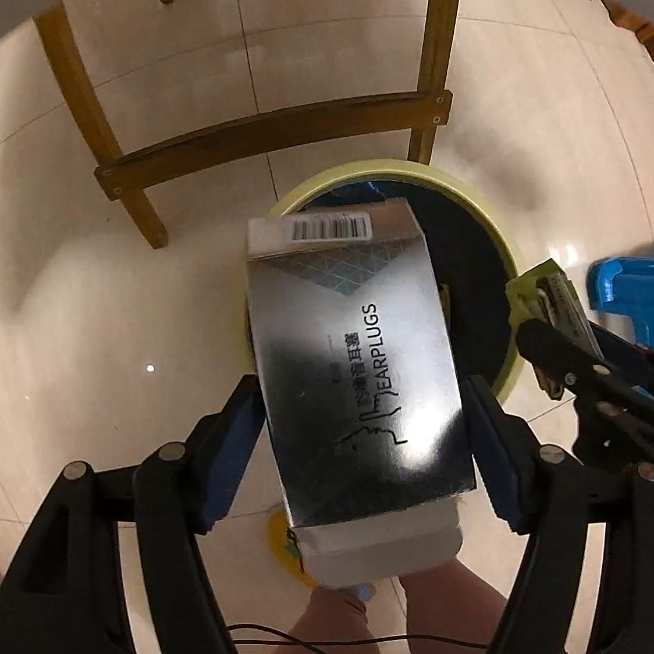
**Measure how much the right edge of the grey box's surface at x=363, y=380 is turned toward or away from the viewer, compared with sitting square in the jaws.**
1 degree away

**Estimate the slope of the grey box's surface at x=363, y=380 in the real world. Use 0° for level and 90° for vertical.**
14 degrees

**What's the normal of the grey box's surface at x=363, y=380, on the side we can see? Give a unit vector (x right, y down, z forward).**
(-0.06, -0.13, -0.99)

